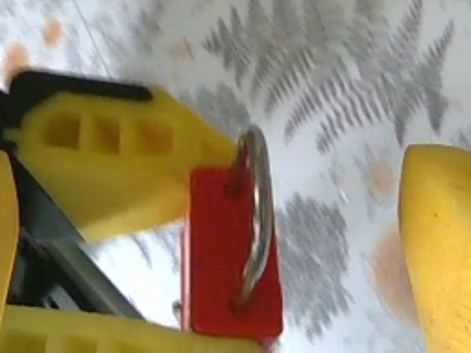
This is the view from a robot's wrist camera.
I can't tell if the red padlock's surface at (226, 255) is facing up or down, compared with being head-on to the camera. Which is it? up
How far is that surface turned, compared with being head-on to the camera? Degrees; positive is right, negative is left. 6
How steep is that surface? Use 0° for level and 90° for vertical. 54°
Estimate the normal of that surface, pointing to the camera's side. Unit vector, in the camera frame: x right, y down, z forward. [0.11, -0.42, -0.90]
